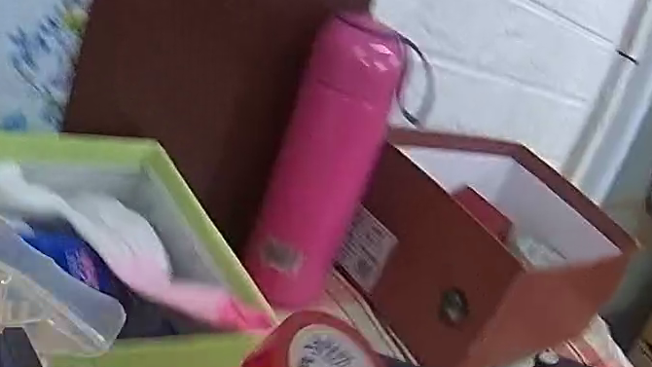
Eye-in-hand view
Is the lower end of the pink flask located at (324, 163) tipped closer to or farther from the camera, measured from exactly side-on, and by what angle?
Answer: farther by 19°
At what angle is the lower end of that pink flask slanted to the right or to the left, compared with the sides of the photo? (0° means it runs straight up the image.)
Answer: left by 20°
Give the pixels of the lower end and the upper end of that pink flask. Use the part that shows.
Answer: (265, 307) and (373, 16)
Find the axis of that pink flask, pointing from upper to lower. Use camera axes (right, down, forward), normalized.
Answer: x=-0.35, y=0.87, z=0.34
